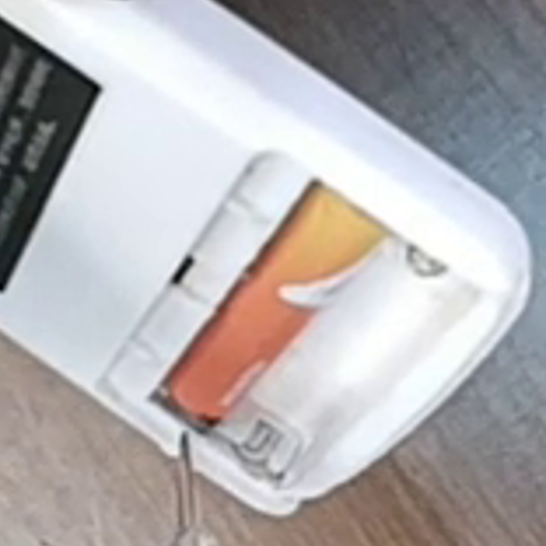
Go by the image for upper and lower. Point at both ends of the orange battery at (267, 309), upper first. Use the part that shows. (352, 204) and (182, 413)
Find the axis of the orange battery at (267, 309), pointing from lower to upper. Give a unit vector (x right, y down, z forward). (0.48, -0.60, -0.64)
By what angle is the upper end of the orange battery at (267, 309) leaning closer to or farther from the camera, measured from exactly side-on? 42 degrees closer to the camera
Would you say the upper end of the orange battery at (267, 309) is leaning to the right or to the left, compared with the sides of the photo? to the right
